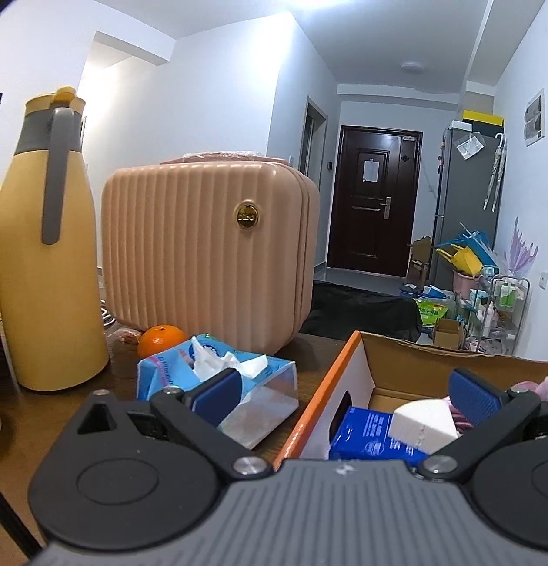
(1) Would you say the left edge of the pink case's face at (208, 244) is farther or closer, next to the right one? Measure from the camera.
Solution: Farther.
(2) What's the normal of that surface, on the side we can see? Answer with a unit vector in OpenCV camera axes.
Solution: [-0.36, 0.21, -0.91]
